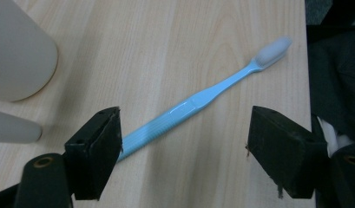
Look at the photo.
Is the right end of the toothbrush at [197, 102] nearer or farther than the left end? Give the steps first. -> Ends: right [293, 43]; left [113, 154]
Axis, left to right (right, down, forward): x=0.85, y=-0.52, z=0.11
Result: farther
